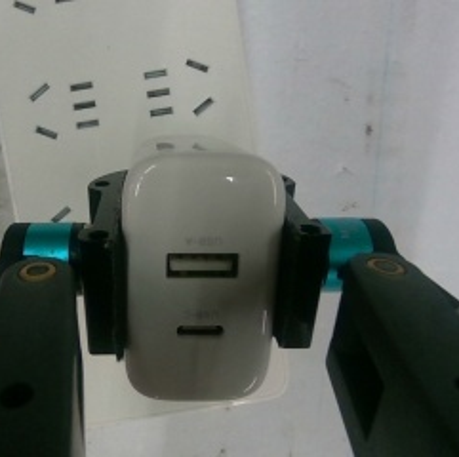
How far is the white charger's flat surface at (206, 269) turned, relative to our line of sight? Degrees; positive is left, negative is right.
-7
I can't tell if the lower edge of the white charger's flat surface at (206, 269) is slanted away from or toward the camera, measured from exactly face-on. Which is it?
away from the camera
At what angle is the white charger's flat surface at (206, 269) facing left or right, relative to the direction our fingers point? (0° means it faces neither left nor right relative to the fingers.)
left by 1°
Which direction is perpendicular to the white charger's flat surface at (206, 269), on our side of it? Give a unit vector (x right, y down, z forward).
x=0.16, y=0.24, z=-0.96
